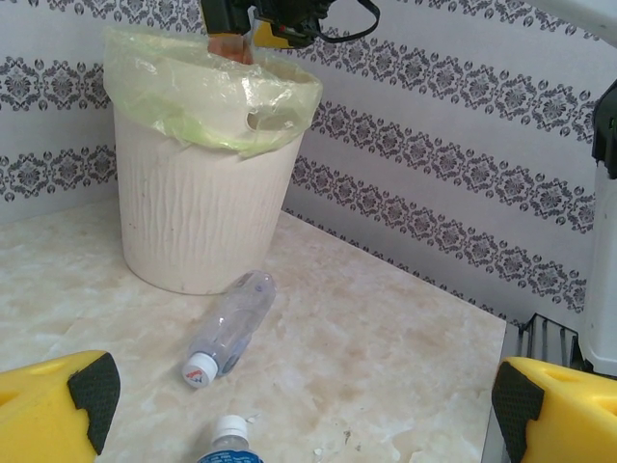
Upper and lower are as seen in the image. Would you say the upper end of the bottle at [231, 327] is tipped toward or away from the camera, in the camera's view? away
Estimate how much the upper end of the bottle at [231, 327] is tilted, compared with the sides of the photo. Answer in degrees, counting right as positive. 34
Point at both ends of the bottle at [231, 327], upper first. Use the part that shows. [267, 273] and [191, 385]
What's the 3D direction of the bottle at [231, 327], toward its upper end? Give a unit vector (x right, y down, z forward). x=0.27, y=-0.43, z=0.86
